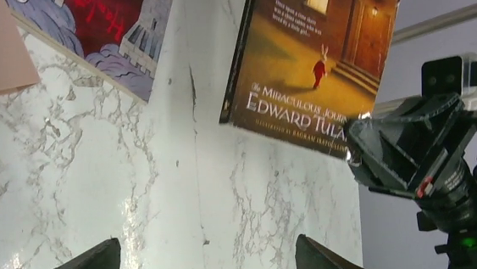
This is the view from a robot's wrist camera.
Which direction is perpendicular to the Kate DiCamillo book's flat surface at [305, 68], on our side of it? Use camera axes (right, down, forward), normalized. (0.42, -0.07, -0.91)
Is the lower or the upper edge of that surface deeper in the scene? Upper.
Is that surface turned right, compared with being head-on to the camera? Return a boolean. True
